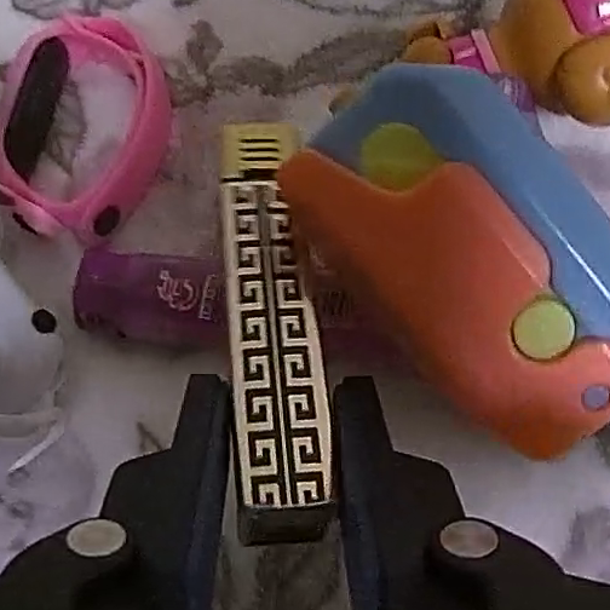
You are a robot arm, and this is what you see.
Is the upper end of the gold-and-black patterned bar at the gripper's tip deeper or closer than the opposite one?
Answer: Deeper.
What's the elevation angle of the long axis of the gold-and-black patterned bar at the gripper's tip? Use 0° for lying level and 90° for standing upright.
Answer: 7 degrees.
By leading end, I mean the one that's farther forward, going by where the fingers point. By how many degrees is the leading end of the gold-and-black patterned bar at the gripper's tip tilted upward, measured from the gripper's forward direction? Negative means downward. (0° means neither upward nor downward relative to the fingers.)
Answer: 38
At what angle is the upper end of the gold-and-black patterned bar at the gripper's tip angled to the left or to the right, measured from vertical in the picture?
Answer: 8 degrees to the left.
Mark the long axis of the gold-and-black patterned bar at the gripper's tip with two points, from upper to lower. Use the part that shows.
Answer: [245, 123] and [301, 541]
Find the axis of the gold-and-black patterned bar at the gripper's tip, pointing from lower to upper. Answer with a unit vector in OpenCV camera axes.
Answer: [-0.14, -0.87, 0.47]
